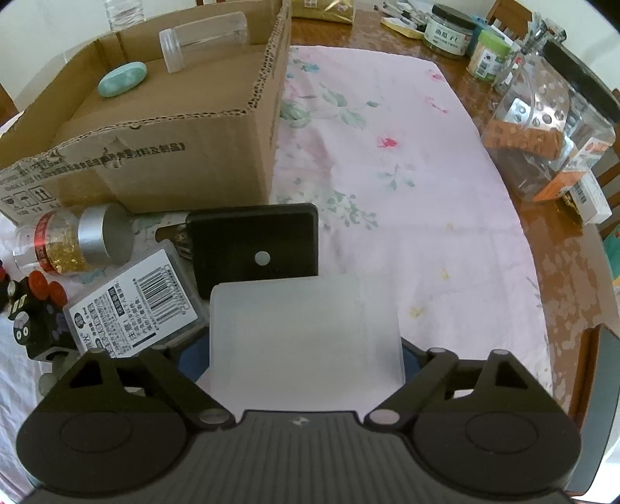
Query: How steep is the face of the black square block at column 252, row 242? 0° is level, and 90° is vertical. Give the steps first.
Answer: Normal (right, down, forward): [0.09, 0.24, -0.97]
Up: [0.07, -0.42, -0.90]
Result: 39°
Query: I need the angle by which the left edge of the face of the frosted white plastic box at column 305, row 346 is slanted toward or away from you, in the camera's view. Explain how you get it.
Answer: Normal (right, down, forward): [0.05, -0.37, -0.93]
Result: toward by 2°
